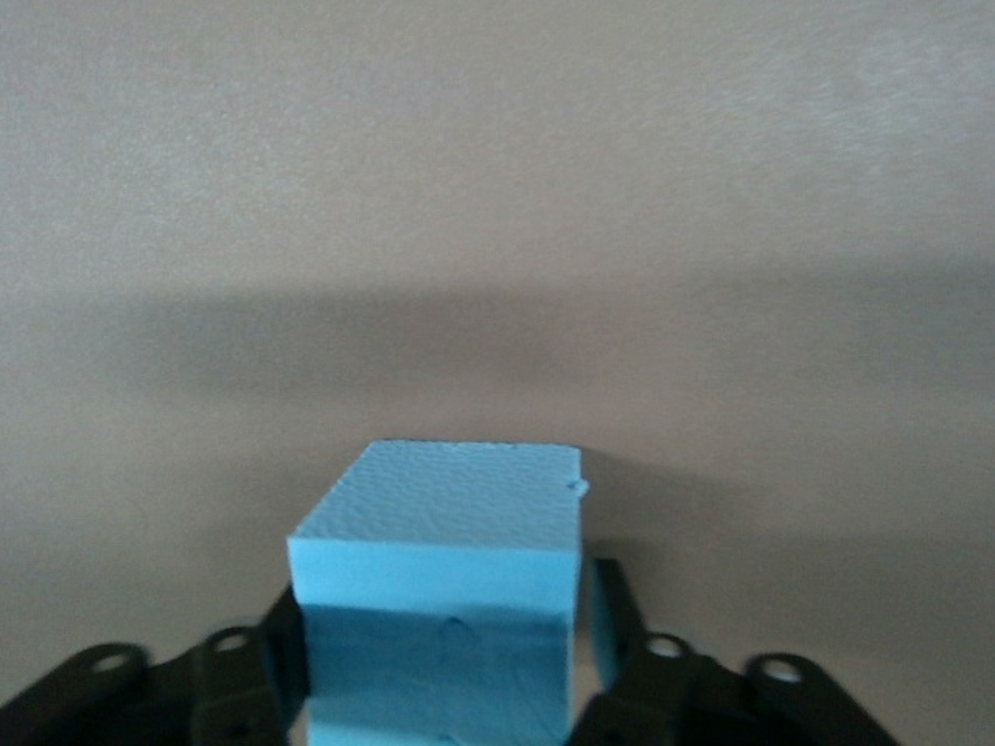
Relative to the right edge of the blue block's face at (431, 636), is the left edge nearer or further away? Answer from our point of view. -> Further away
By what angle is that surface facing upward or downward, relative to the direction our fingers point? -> 9 degrees downward
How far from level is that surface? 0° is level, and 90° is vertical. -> 1 degree
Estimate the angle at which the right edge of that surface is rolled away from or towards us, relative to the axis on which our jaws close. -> 7 degrees towards us
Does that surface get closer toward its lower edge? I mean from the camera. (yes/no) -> No
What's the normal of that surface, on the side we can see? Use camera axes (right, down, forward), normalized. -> (-0.13, 0.22, -0.97)
